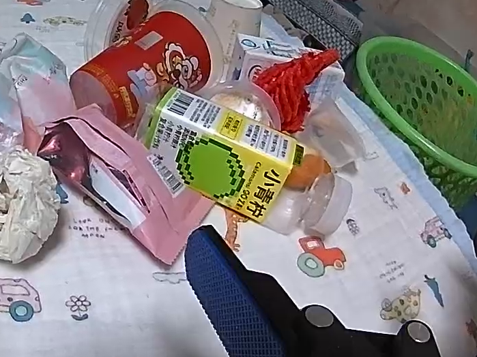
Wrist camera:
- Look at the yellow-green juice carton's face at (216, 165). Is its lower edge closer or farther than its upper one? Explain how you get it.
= Normal (right, down, forward): (-0.19, 0.52, -0.83)
Result: Farther
